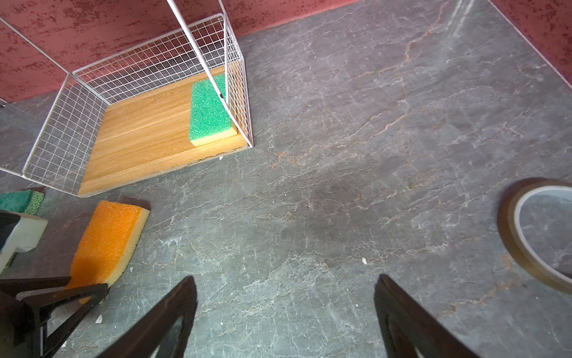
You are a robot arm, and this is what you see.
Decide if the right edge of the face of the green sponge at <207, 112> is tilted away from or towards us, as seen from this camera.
towards
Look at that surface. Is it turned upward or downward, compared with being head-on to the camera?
up
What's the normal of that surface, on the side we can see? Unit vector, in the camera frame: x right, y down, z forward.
[-0.17, -0.43, -0.89]
